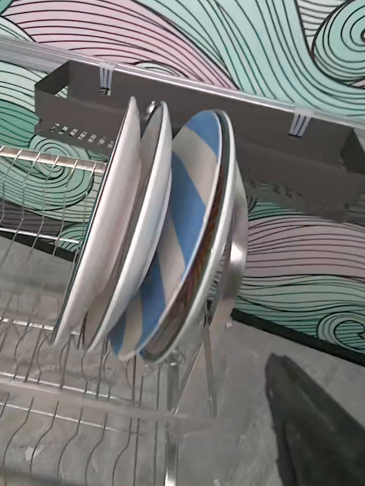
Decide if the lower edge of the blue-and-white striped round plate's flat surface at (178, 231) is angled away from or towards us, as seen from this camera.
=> Towards
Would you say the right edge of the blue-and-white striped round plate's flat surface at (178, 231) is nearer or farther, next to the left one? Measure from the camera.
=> Nearer
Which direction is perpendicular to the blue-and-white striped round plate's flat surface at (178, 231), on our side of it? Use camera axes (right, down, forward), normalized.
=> x=-0.84, y=-0.40, z=-0.37
